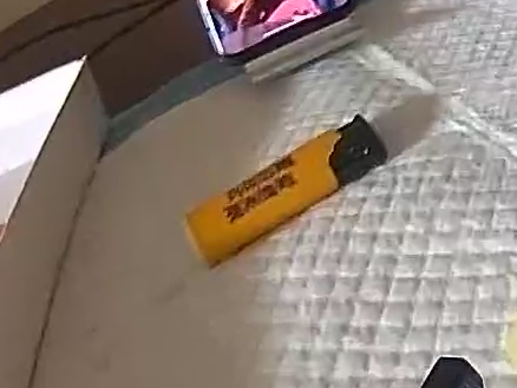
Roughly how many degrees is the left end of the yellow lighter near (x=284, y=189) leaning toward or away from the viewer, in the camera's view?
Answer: 7° toward
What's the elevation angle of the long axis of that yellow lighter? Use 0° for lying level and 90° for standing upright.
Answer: 1°
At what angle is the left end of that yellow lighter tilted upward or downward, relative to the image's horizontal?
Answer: 31° down
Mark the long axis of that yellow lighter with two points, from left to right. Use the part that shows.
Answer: (x=193, y=245) and (x=377, y=134)
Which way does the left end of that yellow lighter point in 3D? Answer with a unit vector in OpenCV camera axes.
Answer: x=-0.86, y=0.49, z=-0.09
